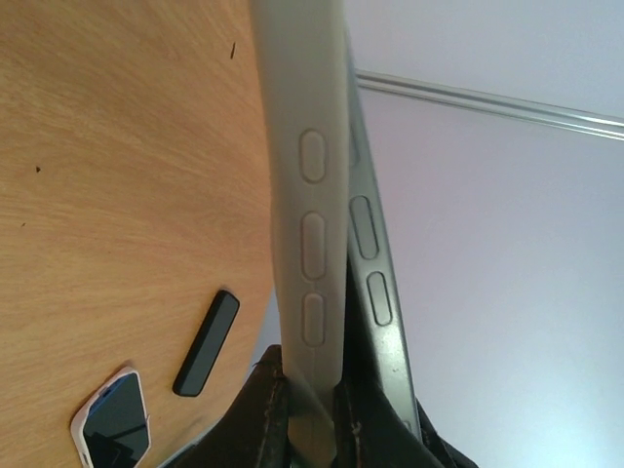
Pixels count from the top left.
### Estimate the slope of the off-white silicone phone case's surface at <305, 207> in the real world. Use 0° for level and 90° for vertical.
77°

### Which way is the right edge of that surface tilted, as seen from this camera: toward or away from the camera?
Toward

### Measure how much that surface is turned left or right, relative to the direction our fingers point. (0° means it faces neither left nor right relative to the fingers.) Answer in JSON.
{"direction": "left", "degrees": 7}

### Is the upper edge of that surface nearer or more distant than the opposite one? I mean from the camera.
Nearer

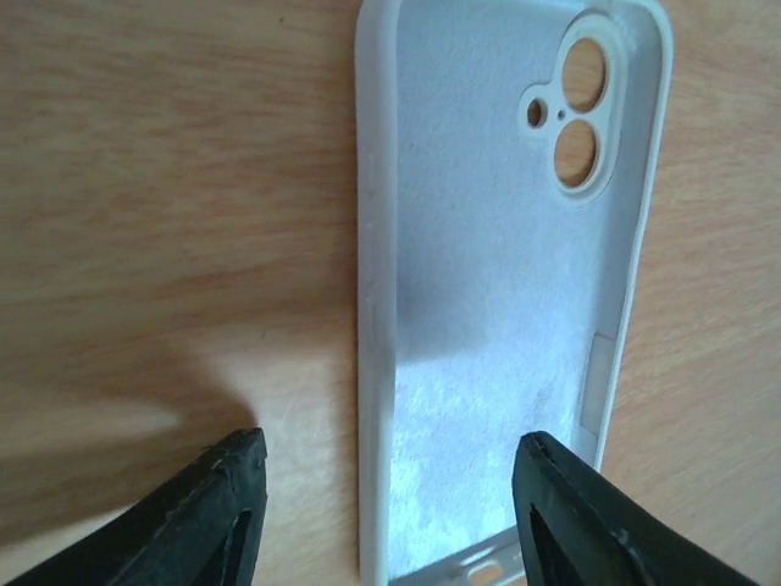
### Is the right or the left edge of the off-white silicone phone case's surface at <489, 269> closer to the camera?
Left

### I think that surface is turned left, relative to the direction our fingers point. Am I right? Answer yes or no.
No

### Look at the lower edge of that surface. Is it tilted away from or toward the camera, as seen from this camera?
Away

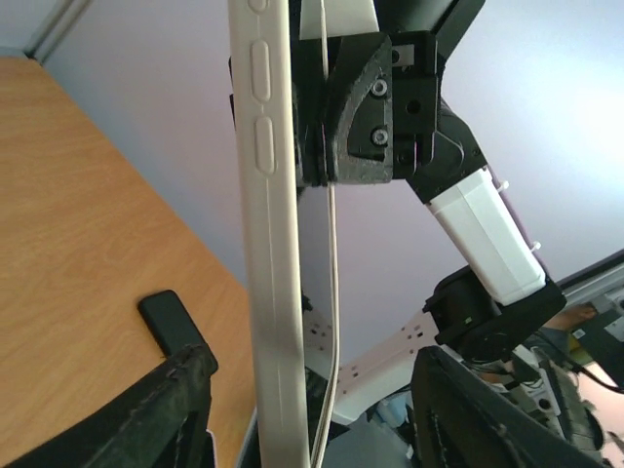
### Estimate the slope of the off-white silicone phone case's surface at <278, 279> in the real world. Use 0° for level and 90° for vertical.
82°

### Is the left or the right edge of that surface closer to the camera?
Right

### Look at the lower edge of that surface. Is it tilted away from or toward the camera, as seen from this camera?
Away

